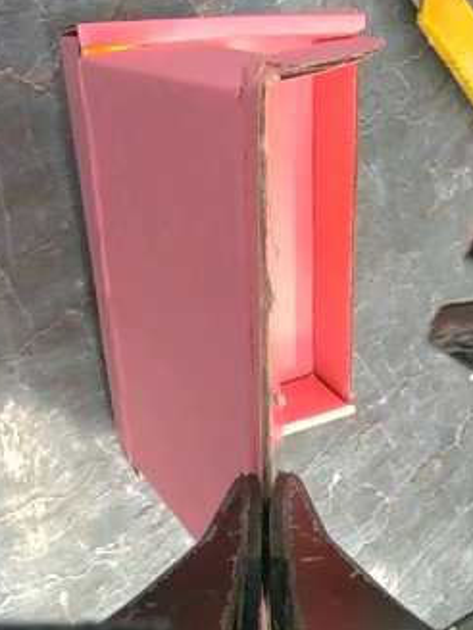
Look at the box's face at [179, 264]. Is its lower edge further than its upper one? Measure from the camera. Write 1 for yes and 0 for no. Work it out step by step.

Normal (right, down, forward): x=-0.90, y=0.19, z=-0.40
Result: 1

